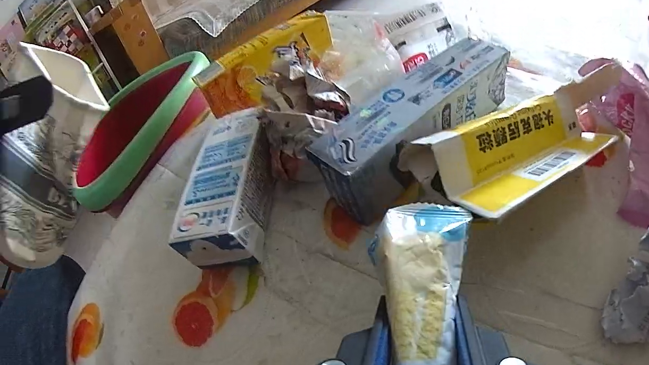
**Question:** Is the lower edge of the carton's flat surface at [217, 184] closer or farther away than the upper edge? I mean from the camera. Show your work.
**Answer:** Normal (right, down, forward): (-0.31, -0.62, -0.72)
Result: closer

